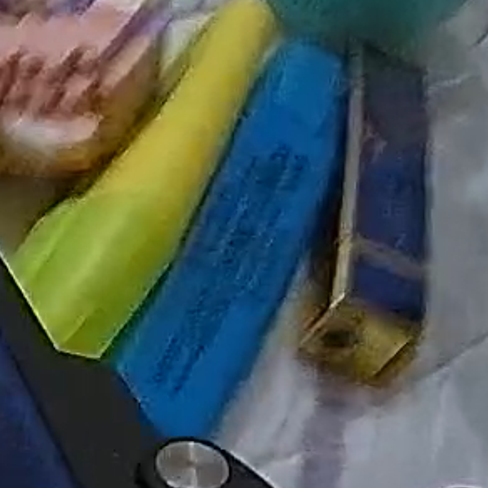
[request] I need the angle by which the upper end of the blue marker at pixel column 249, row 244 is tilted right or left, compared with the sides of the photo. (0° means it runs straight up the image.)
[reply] 23° right
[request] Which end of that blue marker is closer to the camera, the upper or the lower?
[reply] The lower end
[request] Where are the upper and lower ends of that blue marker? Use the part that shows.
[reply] column 324, row 48 and column 159, row 433
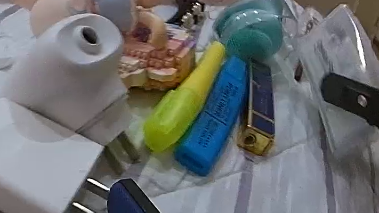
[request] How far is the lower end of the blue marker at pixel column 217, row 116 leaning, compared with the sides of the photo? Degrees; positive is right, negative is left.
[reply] -25
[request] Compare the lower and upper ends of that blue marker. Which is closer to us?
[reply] The lower end
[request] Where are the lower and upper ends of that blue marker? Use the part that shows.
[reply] column 189, row 170 and column 240, row 59
